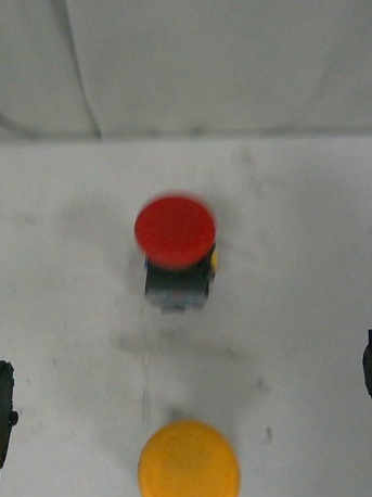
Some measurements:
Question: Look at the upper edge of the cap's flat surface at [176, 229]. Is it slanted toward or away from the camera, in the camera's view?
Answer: away

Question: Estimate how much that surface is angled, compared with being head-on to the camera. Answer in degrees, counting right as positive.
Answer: -2

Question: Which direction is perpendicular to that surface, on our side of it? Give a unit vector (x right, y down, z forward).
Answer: [0.00, -0.40, -0.92]

